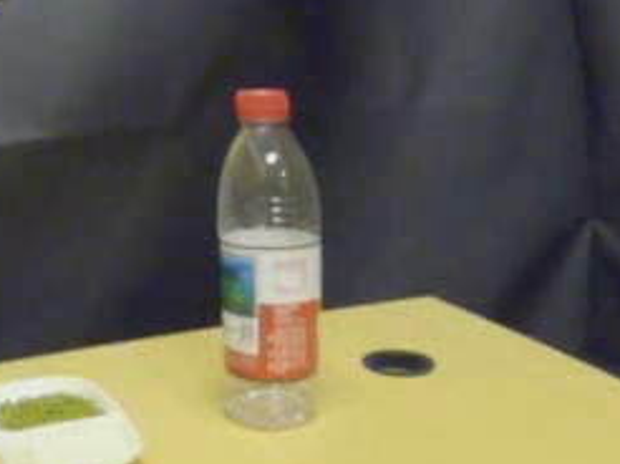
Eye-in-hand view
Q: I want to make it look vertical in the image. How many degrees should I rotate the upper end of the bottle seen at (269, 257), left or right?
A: Turn it right by 1°
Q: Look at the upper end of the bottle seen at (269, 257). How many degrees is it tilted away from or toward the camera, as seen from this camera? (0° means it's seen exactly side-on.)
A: Toward by 4°
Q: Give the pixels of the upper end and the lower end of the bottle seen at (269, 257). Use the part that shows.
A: (261, 89) and (265, 426)
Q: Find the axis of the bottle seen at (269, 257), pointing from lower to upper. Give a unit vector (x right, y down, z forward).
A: x=0.02, y=-1.00, z=-0.04
